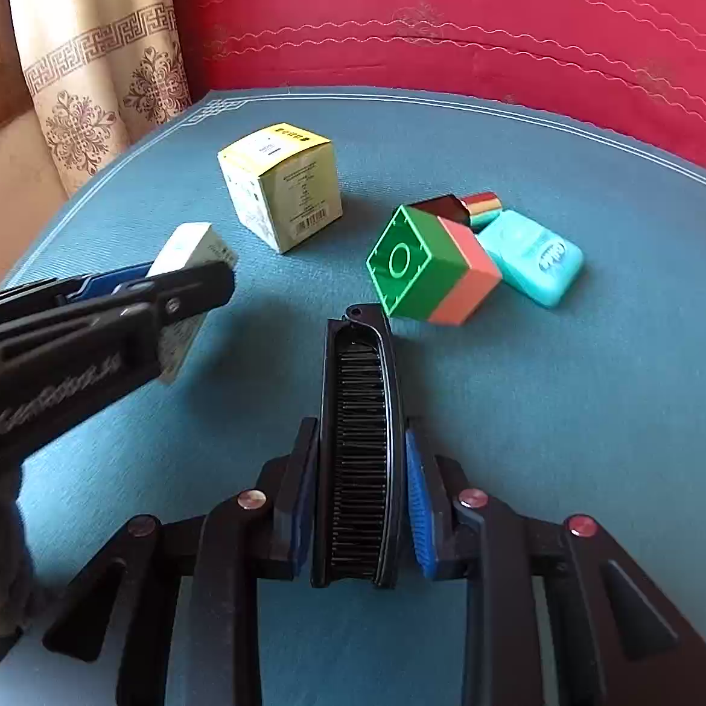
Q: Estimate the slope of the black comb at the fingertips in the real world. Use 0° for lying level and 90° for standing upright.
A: 2°.
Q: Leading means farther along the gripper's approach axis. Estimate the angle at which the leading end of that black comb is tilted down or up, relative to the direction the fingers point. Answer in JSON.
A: {"direction": "up", "degrees": 41}
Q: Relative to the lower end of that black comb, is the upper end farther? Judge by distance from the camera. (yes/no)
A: Yes.
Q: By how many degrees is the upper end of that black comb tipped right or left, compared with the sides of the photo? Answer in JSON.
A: {"direction": "right", "degrees": 1}
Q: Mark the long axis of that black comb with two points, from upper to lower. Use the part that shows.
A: [360, 303] and [355, 589]
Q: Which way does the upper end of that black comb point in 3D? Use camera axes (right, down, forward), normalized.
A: x=0.03, y=-0.85, z=0.52
